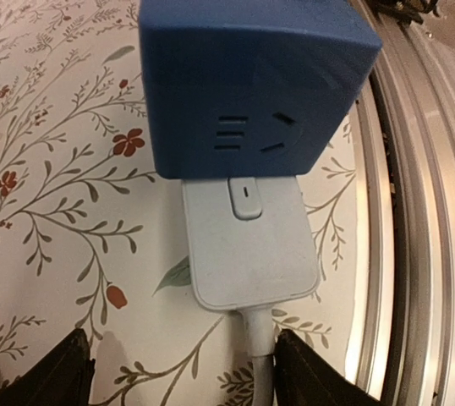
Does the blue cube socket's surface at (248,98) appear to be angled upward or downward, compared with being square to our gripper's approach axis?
down

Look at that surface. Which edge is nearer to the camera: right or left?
left

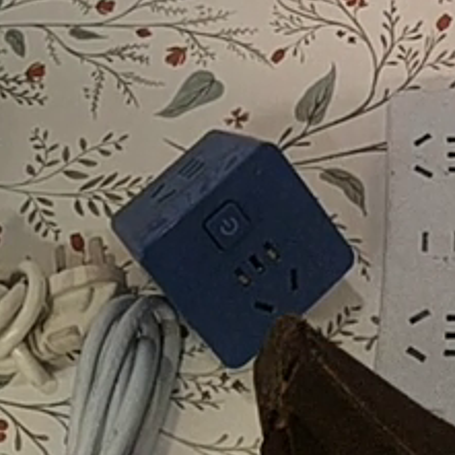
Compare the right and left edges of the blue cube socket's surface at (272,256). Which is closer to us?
left

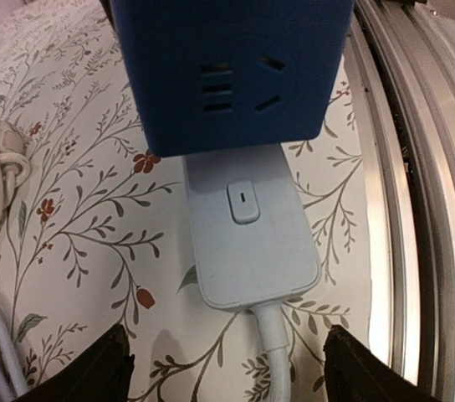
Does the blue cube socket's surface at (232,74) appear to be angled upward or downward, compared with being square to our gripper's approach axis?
down

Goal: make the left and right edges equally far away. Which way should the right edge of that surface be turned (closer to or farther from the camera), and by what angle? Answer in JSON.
{"turn": "closer", "degrees": 11}

